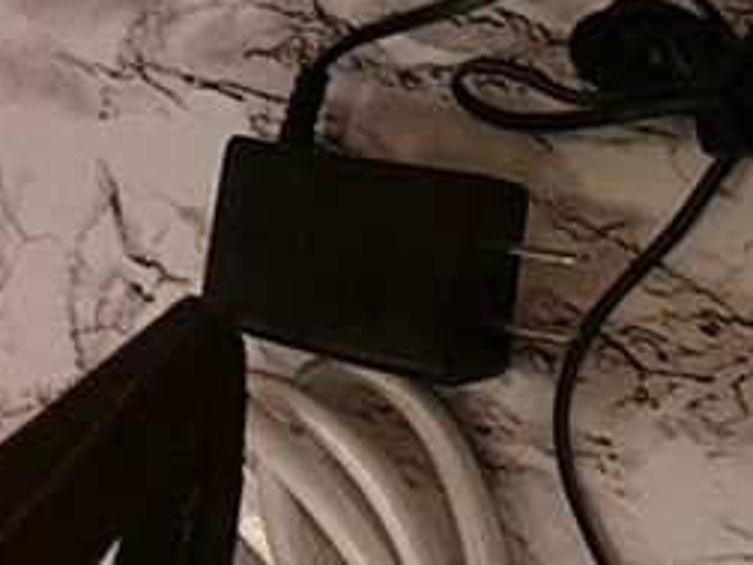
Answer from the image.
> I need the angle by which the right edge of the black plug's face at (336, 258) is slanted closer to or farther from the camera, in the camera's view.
29 degrees closer to the camera
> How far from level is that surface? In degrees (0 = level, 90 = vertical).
2 degrees
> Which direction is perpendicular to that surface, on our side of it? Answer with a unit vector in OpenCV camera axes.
(-0.46, -0.05, -0.89)
